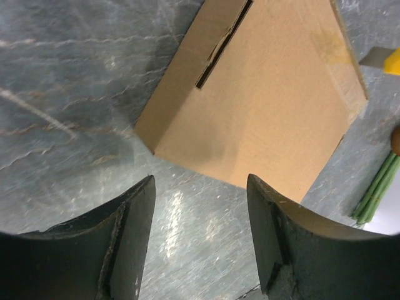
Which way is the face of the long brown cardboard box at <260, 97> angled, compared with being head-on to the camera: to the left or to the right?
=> right
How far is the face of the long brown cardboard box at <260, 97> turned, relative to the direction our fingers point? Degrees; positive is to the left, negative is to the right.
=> -34
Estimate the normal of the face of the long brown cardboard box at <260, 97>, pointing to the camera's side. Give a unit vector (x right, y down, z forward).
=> x=0.54, y=0.45, z=-0.71
